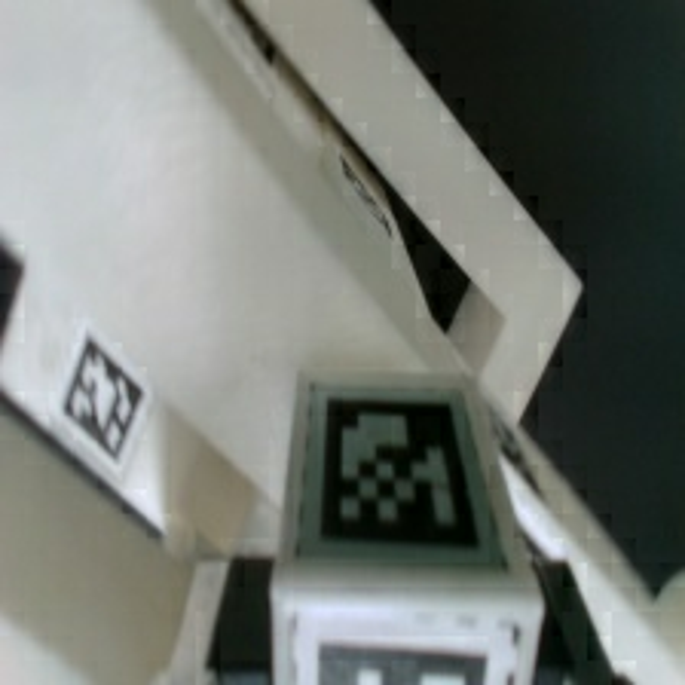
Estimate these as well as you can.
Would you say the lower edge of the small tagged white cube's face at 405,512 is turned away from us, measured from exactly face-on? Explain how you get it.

Normal (right, down, forward): x=0.02, y=-0.86, z=-0.51
Result: no

